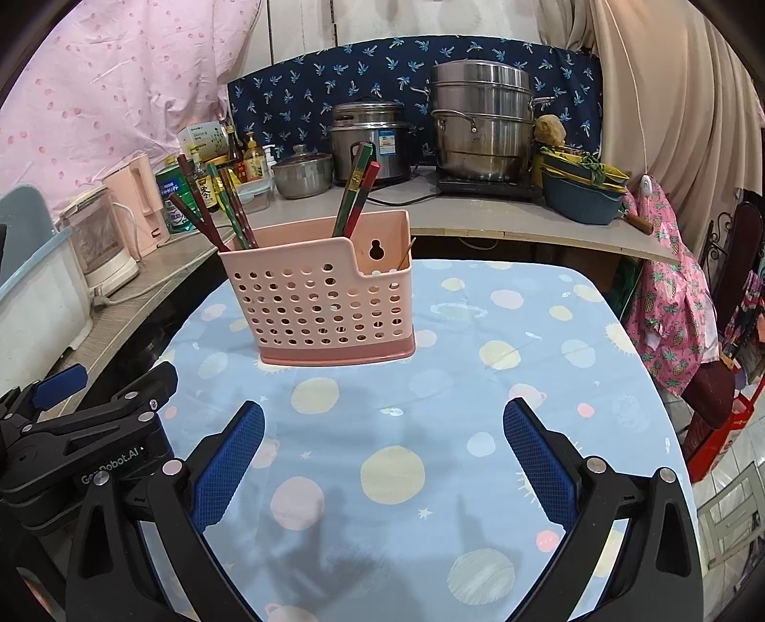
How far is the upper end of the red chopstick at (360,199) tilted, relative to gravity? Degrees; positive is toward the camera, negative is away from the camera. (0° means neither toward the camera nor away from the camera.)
22

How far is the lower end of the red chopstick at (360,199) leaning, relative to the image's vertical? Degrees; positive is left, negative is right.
22

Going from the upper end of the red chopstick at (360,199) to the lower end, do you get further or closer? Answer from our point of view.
further

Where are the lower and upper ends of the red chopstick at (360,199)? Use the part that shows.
(346,237) and (376,162)

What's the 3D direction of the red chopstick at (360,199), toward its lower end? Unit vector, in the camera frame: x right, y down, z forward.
x=-0.35, y=0.53, z=0.77

